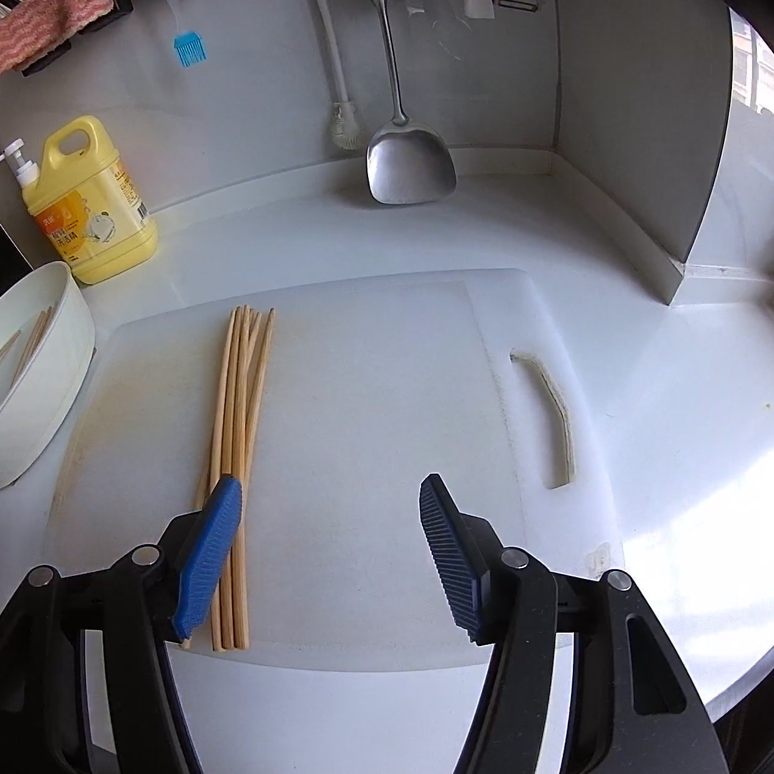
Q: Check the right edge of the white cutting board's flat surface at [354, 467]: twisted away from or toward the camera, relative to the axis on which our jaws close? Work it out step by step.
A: Normal (right, down, forward): [-0.07, -0.56, -0.82]
Line between the fingertips: [0.99, 0.01, 0.15]
Result: Toward.
